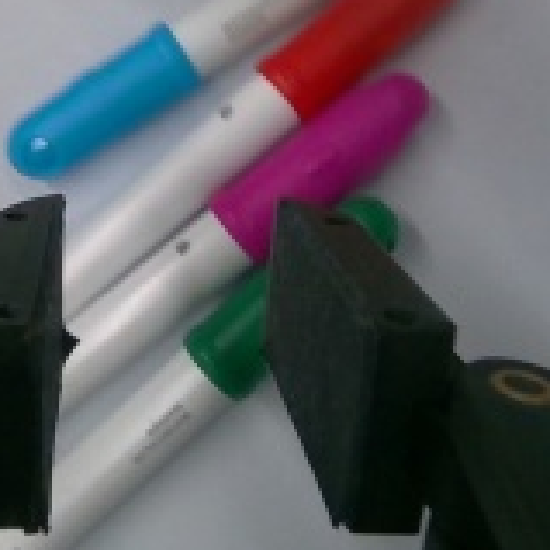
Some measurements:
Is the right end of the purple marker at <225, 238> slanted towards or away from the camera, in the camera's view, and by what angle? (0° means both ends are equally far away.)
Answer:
4° towards the camera
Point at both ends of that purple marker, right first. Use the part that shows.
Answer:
<414, 78> and <46, 388>
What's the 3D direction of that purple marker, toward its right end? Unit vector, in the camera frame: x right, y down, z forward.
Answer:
[0.76, -0.64, -0.05]
